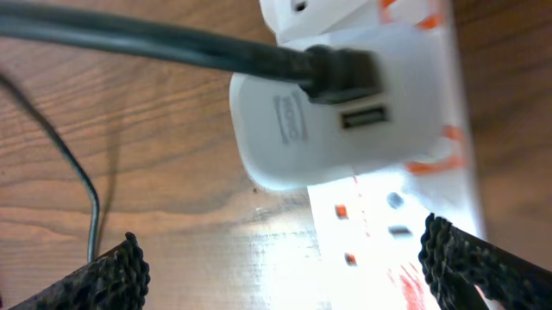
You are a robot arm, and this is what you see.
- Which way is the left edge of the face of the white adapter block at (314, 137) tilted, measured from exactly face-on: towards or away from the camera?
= Away.
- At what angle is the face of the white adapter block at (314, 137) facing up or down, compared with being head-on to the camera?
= 7 deg down.
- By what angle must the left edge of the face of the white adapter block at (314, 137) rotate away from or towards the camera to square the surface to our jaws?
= Turn it 19 deg towards the camera.
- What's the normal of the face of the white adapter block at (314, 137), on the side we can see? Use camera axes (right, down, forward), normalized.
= [-0.33, 0.18, -0.93]
